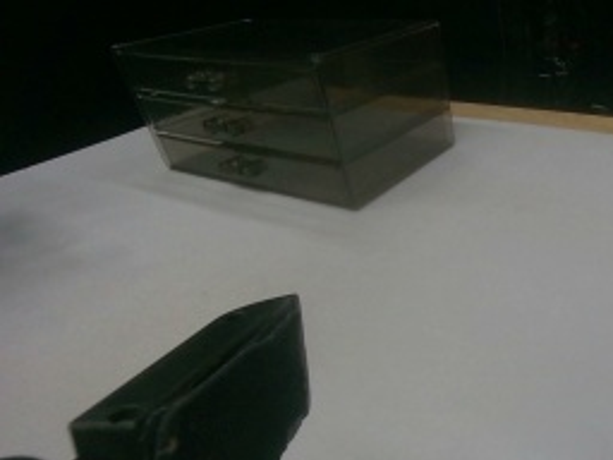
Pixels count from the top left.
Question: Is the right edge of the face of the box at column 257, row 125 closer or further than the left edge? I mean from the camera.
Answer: Closer

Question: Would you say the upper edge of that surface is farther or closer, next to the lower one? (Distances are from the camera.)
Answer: Closer

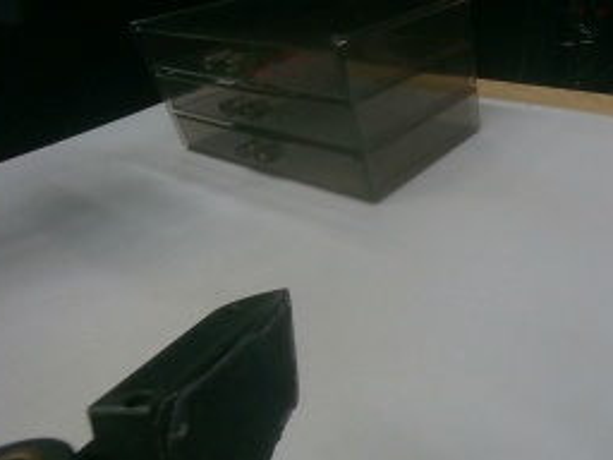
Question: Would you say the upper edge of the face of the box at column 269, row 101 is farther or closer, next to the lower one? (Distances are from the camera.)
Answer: Closer

